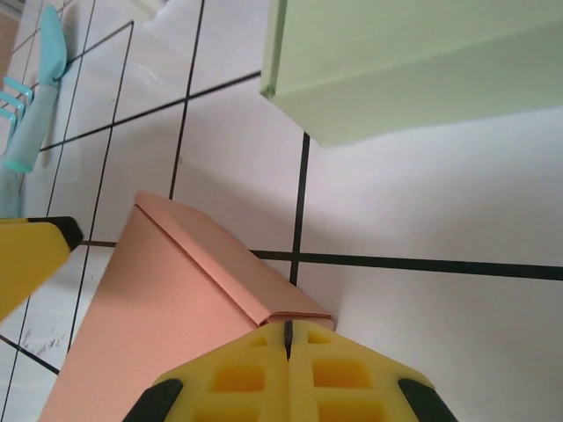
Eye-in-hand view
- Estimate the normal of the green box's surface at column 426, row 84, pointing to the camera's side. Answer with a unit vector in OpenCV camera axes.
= x=-0.14, y=0.96, z=-0.23
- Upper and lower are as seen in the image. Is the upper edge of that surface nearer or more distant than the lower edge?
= nearer
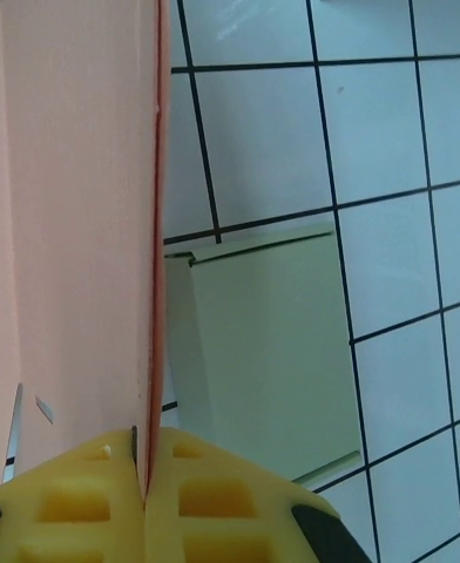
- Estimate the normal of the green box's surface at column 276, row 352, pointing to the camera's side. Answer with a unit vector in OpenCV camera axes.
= x=0.56, y=0.04, z=-0.83
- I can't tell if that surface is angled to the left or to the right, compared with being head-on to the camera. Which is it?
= right
